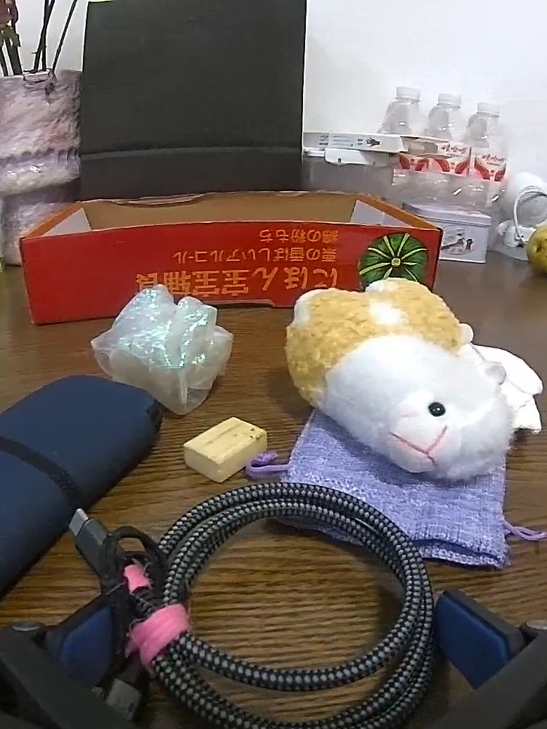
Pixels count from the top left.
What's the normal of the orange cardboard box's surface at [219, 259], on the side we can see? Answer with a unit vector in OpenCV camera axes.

[0.14, 0.47, -0.87]

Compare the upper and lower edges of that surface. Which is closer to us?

the upper edge

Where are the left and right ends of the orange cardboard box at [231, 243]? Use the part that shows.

[23, 269] and [441, 241]

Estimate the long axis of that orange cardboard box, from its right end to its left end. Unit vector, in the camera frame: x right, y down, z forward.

[-0.98, 0.09, -0.18]

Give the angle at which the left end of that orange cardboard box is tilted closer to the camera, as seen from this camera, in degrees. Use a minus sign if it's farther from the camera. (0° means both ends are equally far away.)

8

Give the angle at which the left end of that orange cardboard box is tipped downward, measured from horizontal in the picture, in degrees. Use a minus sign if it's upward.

4

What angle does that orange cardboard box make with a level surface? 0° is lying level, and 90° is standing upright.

1 degree

